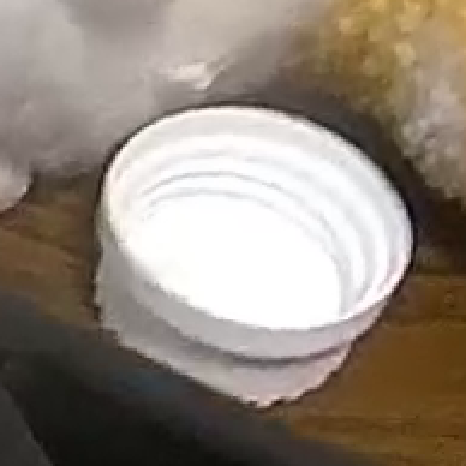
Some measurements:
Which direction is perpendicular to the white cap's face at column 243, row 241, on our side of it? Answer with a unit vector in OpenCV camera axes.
x=0.23, y=-0.71, z=-0.67
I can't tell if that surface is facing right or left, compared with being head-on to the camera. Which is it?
right
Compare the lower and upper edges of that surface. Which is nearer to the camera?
lower
